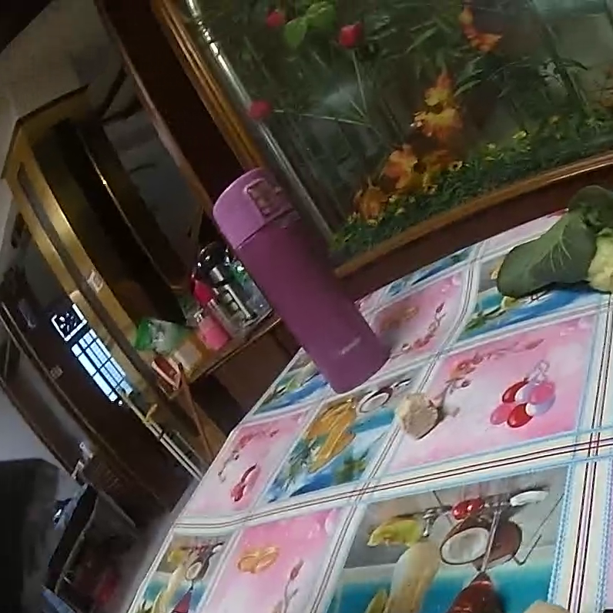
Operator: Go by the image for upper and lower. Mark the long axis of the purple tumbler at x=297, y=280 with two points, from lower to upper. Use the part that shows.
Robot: x=365, y=380 and x=236, y=180
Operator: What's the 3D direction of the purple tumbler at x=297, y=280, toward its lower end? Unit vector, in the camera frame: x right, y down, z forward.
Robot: (0.56, 0.81, 0.17)
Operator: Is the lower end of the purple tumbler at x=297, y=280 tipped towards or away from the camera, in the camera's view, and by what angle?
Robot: away from the camera by 7°
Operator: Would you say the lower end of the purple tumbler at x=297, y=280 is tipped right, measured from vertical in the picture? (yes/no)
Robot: yes
